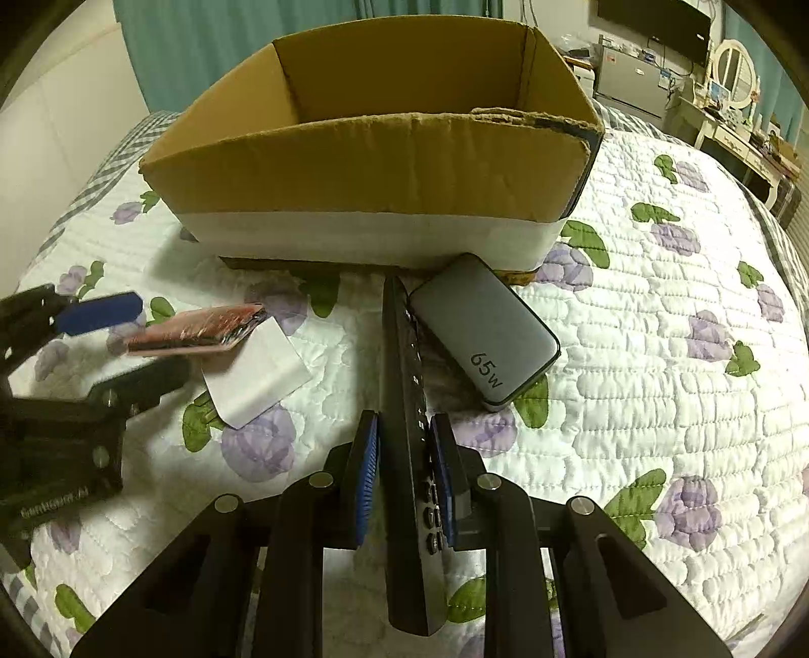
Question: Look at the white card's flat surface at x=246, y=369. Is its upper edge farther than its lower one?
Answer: Yep

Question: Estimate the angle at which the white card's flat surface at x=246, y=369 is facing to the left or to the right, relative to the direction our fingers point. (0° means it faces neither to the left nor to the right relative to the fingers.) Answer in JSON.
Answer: {"direction": "right", "degrees": 5}

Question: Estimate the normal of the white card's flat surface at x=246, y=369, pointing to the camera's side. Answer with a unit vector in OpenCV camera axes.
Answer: [0.06, -0.51, -0.86]

